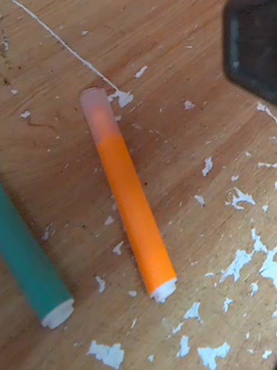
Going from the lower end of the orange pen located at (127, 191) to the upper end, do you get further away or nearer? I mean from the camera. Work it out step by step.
Ends: upper (89, 89); lower (167, 298)
Axis, lower to upper (right, down, forward): (-0.39, -0.87, 0.29)
Result: further away
